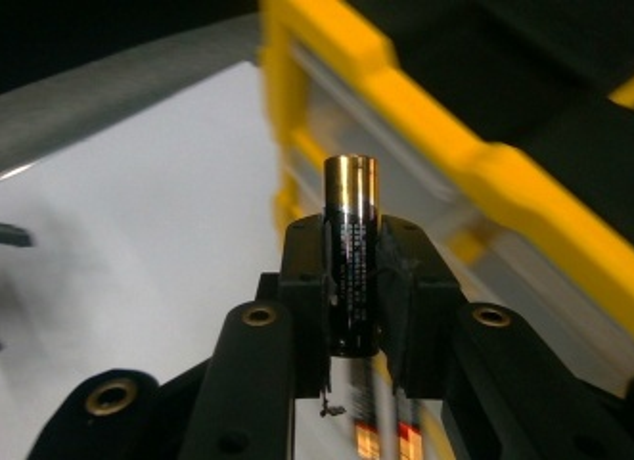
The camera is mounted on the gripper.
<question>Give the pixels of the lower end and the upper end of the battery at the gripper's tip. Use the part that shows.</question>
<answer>354,357 and 354,155</answer>
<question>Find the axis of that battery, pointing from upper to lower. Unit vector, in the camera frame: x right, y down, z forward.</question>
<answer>x=0.00, y=1.00, z=0.02</answer>
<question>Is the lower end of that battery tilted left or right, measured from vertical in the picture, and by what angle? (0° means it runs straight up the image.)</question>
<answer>0°</answer>
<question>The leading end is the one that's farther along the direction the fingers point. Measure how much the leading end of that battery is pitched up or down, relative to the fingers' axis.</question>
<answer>73° up</answer>
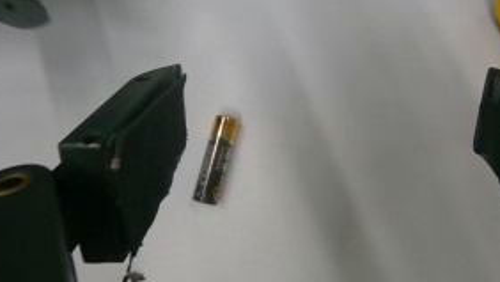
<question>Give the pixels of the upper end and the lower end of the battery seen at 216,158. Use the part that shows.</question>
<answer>228,116 and 204,203</answer>
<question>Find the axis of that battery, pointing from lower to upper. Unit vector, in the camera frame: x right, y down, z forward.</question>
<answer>x=0.24, y=-0.96, z=0.12</answer>
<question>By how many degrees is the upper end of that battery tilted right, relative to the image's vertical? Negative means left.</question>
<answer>15</answer>
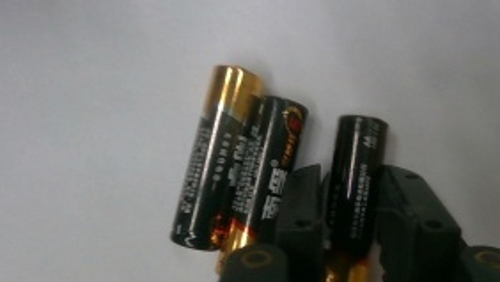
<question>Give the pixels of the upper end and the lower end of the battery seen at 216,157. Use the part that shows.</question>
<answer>242,68 and 191,247</answer>
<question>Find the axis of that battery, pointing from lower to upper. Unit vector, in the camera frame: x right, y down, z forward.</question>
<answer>x=0.28, y=-0.96, z=0.09</answer>
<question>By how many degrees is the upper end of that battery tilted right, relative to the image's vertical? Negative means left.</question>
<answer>16</answer>
